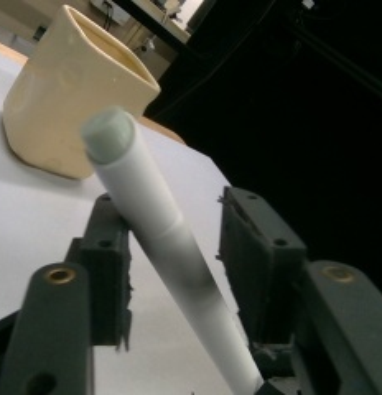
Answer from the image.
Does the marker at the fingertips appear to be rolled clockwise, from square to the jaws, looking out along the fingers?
no
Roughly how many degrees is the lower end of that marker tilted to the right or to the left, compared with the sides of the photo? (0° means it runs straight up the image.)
to the right by 29 degrees
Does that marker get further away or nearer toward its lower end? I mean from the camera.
further away
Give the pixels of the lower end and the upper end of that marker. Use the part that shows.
(253, 393) and (96, 114)
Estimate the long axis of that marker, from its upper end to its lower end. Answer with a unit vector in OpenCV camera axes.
(0.42, 0.83, 0.36)
